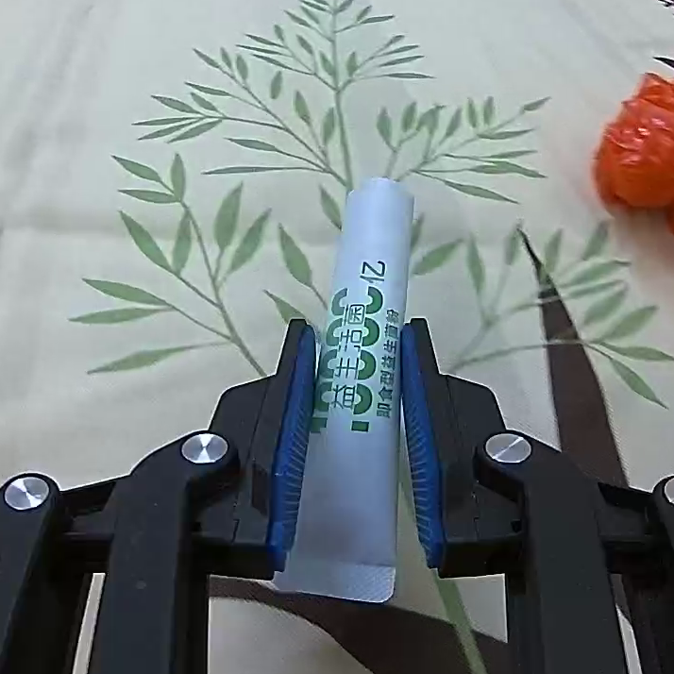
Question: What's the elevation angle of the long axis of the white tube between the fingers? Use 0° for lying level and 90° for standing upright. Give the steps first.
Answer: Ends: upper 375,177; lower 342,599
Axis, lower to upper (right, down, forward): [0.09, -0.91, 0.41]
Up: [0.03, -0.51, -0.86]
Result: 7°.

